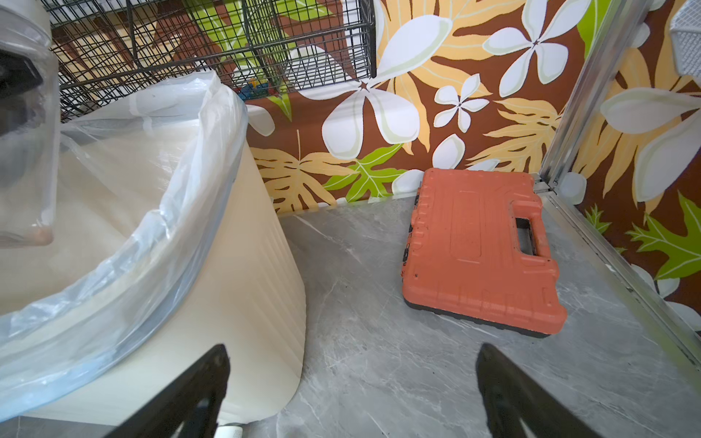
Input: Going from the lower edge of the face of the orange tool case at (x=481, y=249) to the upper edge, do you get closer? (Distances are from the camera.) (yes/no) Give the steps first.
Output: Normal (right, down, forward): x=-0.16, y=-0.69, z=-0.71
Result: no
